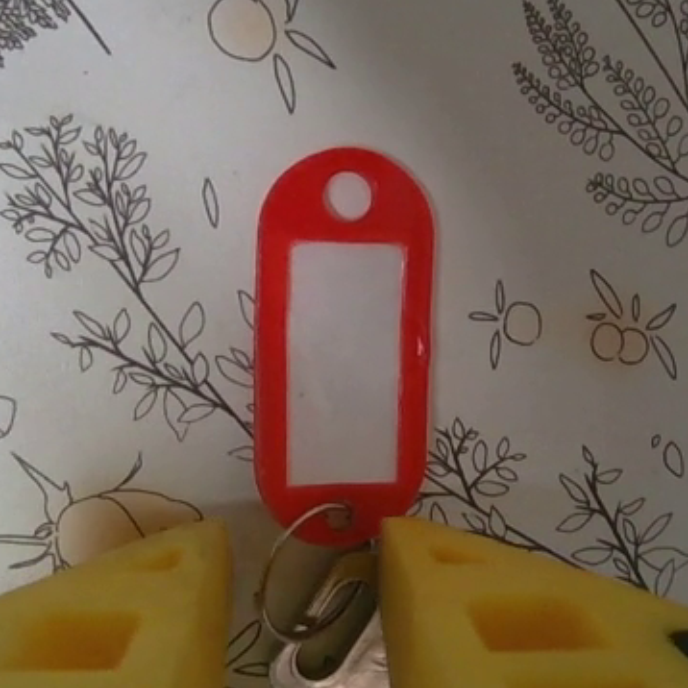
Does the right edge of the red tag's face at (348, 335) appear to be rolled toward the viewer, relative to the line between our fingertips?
no
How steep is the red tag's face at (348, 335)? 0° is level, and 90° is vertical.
0 deg
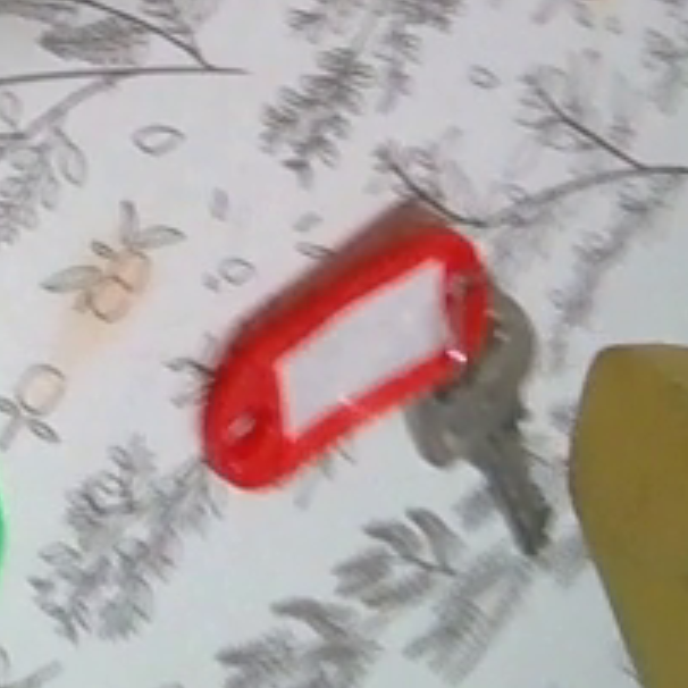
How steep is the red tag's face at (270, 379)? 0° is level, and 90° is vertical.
3 deg
